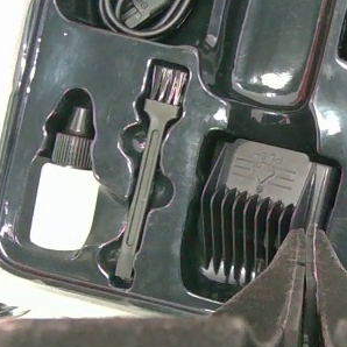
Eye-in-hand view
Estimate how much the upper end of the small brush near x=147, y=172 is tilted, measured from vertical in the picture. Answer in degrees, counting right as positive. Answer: 13
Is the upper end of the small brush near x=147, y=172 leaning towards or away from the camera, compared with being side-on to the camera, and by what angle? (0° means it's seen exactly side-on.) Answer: towards by 6°
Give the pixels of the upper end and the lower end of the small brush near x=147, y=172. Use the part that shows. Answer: x=172, y=67 and x=122, y=280
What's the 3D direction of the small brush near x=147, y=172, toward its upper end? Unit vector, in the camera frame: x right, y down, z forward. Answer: [0.22, -0.97, -0.08]
